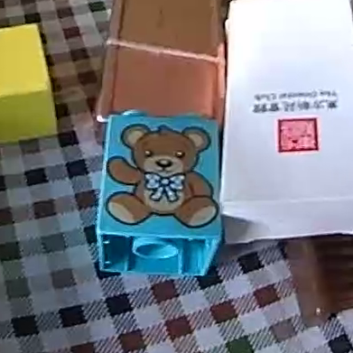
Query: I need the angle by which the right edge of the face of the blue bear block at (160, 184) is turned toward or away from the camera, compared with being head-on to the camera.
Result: 4 degrees away from the camera
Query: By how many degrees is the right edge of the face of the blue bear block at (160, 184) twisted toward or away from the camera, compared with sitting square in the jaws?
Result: 1 degree away from the camera
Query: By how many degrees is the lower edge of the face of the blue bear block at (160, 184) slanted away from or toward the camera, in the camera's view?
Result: 28 degrees toward the camera
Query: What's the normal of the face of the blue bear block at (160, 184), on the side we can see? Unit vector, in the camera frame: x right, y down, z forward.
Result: x=0.08, y=-0.49, z=-0.87
